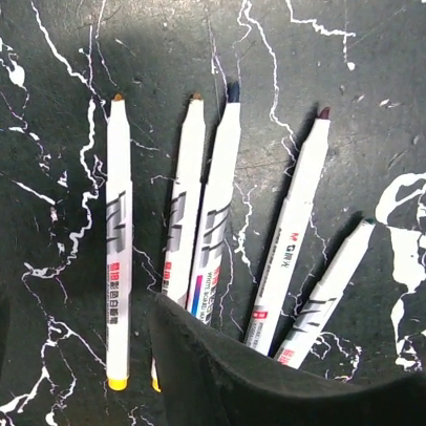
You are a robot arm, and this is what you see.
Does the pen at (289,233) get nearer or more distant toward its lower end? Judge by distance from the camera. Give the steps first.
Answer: Ends: lower (254,350); upper (326,107)
Axis, upper to lower (right, down, forward): [-0.18, 0.94, 0.28]
Result: more distant
